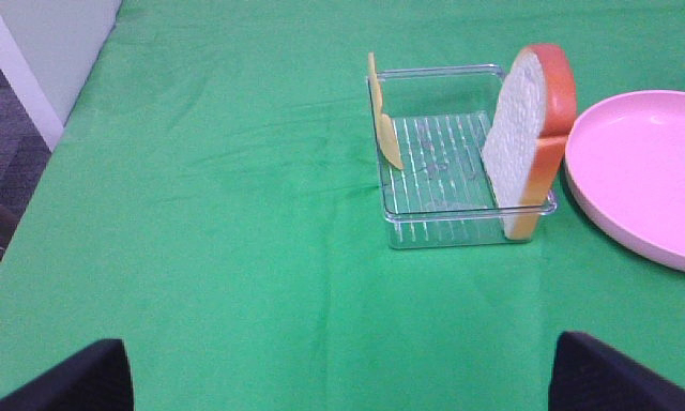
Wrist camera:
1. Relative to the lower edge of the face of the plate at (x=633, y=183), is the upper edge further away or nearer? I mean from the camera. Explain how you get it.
Normal (right, down, forward): [-0.06, -0.66, -0.75]
Result: further away
